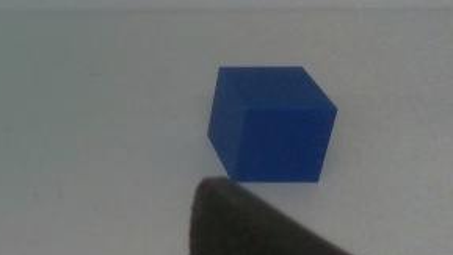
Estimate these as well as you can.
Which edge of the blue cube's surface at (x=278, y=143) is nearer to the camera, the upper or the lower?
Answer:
Upper.
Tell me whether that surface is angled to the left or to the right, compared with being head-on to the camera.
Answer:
Right.
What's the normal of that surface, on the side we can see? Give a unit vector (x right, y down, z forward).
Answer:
x=0.26, y=0.59, z=-0.76
